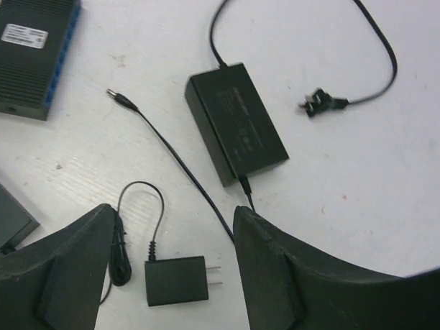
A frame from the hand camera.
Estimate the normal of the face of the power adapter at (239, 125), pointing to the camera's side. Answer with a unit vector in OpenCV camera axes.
(0.25, -0.31, -0.92)
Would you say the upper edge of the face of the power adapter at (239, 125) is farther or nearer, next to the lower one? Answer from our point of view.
Farther
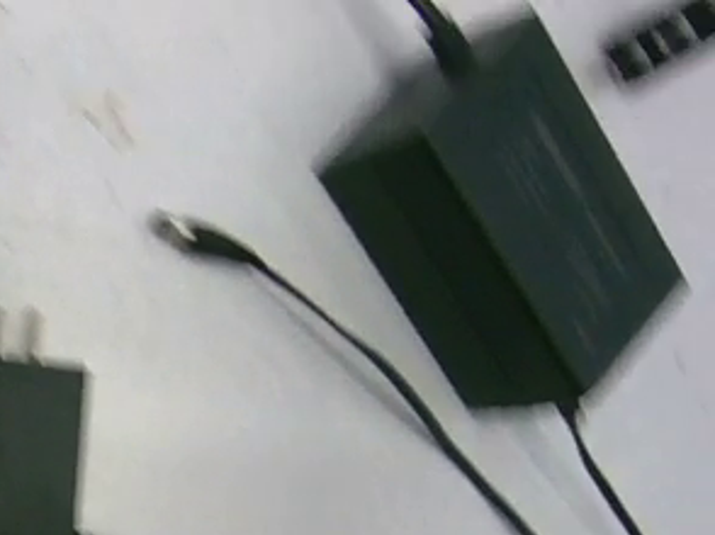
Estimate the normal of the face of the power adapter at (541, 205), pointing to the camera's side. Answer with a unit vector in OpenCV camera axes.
(0.74, -0.16, -0.65)
